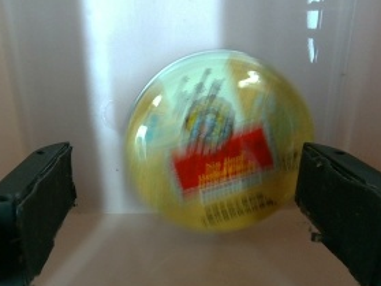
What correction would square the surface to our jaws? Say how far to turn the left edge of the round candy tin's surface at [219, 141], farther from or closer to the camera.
Turn it closer to the camera by 4 degrees
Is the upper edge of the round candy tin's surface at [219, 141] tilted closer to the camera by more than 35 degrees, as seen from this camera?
No
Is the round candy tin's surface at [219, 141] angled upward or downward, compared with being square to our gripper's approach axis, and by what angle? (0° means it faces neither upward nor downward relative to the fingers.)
Up by 2 degrees
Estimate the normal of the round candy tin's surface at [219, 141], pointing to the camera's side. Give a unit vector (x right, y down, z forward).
(0.05, 0.28, -0.96)
